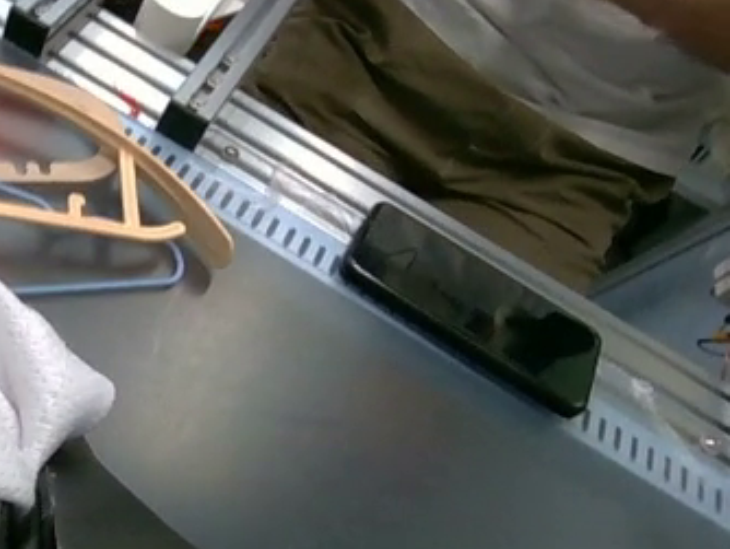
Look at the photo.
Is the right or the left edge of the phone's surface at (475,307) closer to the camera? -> The left edge.
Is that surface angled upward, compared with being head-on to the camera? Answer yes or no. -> Yes.
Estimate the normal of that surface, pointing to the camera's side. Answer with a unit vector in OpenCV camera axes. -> [0.48, -0.60, -0.64]
